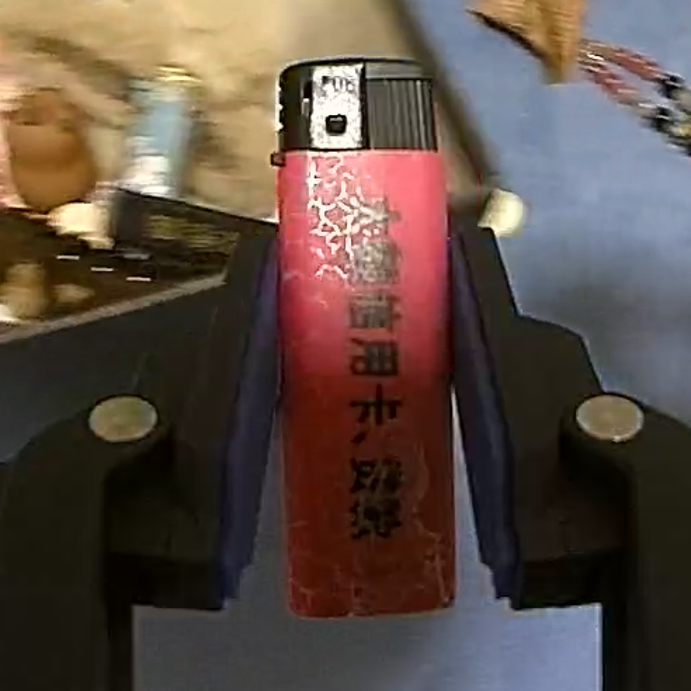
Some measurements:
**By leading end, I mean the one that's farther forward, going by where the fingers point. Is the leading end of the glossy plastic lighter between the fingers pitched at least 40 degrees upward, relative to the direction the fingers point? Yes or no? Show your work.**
Ends: upper (348,59); lower (377,616)
Axis, lower to upper (right, down, forward): (-0.05, -1.00, -0.05)
Fingers: (0.01, -0.59, 0.81)
Result: Yes

